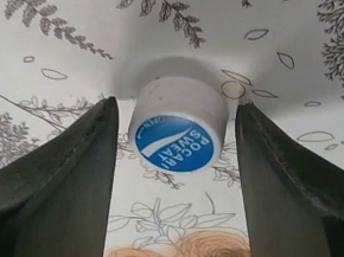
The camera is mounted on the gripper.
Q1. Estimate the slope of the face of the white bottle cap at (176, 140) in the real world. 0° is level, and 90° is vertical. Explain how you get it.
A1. Normal (right, down, forward): [-0.12, 0.67, -0.74]
Up: [-0.18, 0.69, -0.70]
Result: 4 degrees

